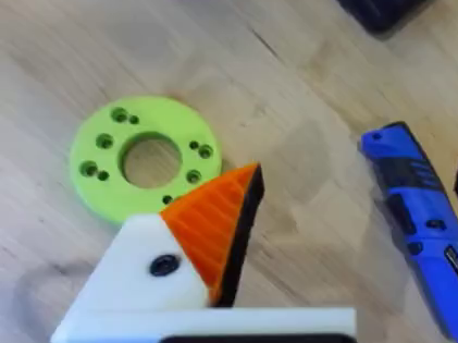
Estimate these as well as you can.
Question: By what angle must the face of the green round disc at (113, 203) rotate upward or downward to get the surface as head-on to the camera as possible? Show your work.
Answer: Normal (right, down, forward): [0.10, -0.15, -0.98]
Result: turn it down by 5 degrees

